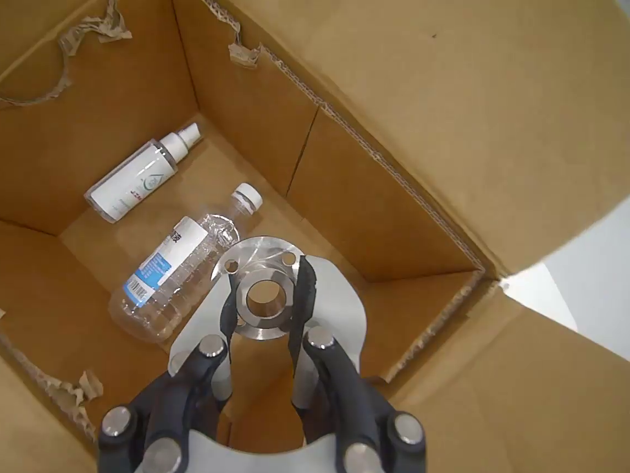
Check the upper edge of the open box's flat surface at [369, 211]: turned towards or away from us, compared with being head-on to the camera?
towards
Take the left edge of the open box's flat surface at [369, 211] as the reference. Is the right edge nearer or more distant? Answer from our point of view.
nearer
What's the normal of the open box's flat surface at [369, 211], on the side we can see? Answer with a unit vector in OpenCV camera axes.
[-0.66, 0.67, -0.33]
